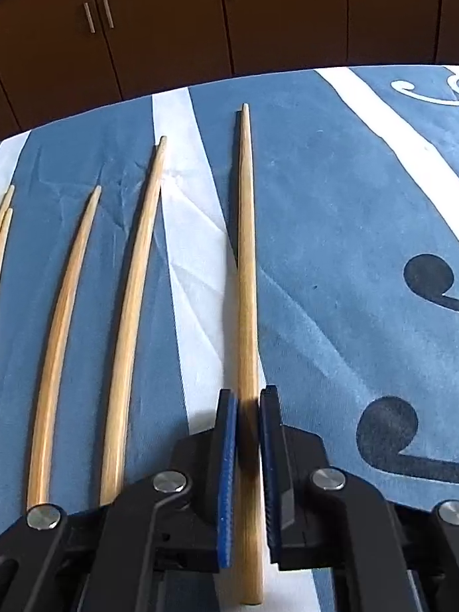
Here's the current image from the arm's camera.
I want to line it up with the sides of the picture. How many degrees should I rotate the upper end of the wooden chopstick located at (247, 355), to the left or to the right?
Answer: turn it right by 1°
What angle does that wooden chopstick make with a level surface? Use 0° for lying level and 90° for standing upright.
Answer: 0°
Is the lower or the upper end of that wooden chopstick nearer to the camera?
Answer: lower
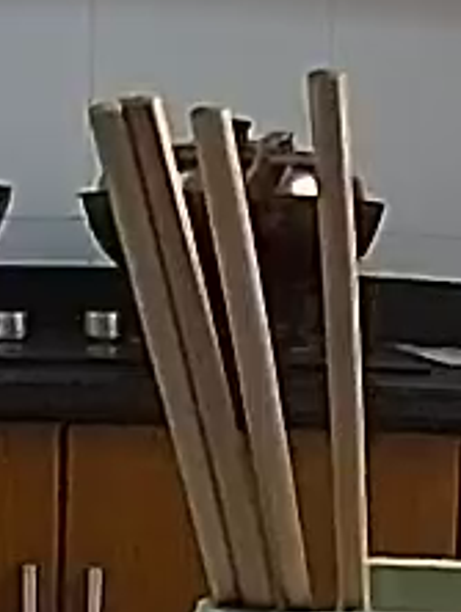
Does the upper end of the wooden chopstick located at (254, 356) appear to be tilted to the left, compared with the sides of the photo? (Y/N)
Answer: Y
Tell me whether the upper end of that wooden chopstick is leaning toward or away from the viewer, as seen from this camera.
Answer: toward
